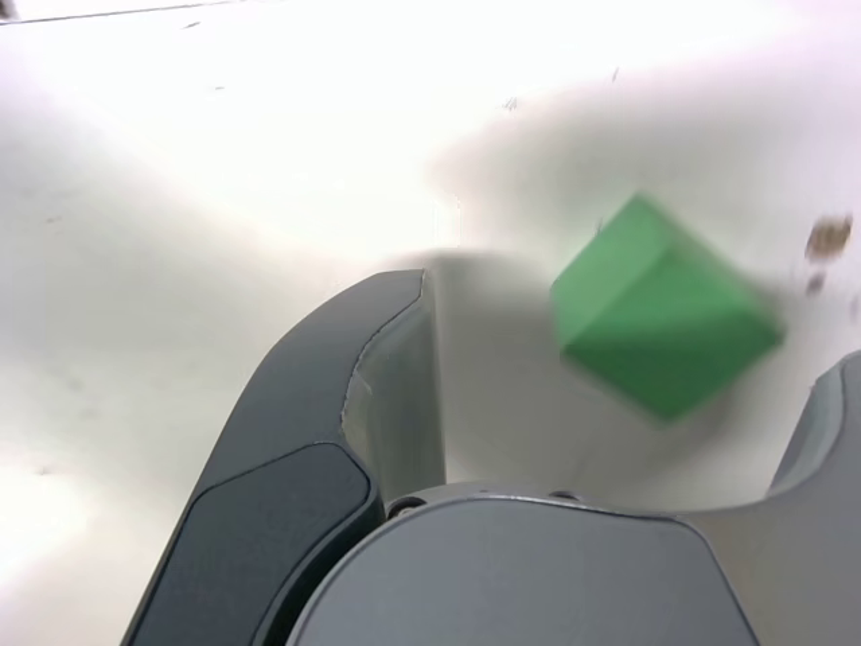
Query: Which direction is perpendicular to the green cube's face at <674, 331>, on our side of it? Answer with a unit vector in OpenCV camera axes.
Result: (-0.17, 0.51, -0.85)
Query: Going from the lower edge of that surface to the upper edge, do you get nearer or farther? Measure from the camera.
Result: nearer
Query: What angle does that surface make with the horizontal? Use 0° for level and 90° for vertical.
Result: 1 degree
